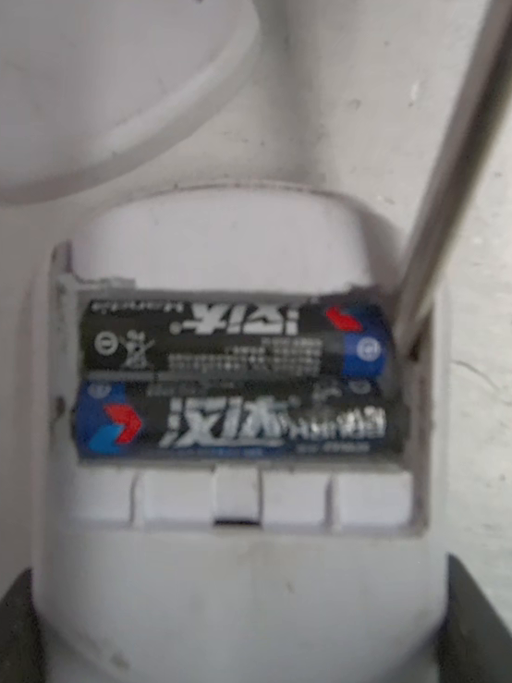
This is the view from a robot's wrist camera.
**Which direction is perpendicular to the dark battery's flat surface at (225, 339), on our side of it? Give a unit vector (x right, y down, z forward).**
[0.05, 0.00, -1.00]

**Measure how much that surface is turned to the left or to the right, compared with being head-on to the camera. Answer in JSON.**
{"direction": "none", "degrees": 0}

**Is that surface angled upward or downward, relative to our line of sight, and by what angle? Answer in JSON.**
{"direction": "none", "degrees": 0}

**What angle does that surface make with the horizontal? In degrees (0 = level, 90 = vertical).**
11°

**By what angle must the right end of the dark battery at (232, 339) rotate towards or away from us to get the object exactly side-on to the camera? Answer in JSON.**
{"turn": "towards", "degrees": 1}

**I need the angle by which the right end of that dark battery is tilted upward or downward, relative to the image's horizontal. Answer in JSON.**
{"direction": "none", "degrees": 0}

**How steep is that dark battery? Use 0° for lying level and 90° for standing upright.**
2°

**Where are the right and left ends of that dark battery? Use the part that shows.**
(389, 339) and (80, 339)

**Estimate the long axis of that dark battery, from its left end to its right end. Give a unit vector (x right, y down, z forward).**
[1.00, -0.01, 0.05]

